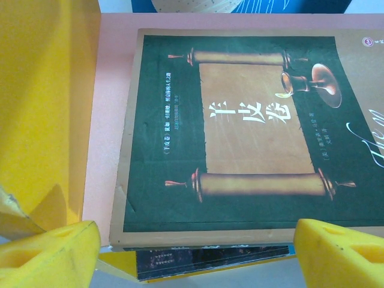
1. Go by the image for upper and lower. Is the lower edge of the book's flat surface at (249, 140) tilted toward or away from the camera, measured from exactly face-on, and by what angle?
toward by 31 deg
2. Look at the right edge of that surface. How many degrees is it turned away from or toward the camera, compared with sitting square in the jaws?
away by 5 deg
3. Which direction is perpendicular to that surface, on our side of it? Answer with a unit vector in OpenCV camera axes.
x=0.06, y=-0.48, z=-0.88
